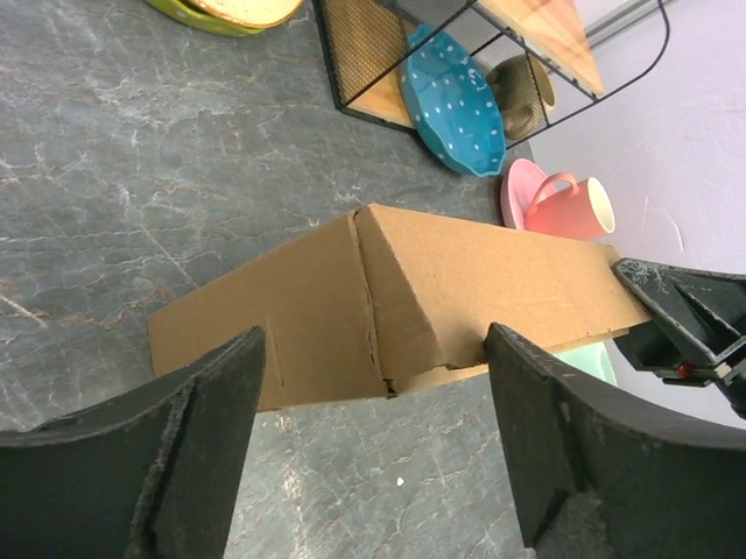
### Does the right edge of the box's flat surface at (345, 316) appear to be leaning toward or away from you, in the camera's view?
Toward me.

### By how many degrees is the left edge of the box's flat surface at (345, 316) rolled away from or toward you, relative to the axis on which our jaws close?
Away from me by 40°.

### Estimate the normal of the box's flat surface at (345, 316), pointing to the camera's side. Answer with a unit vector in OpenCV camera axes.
x=-0.66, y=-0.04, z=-0.75

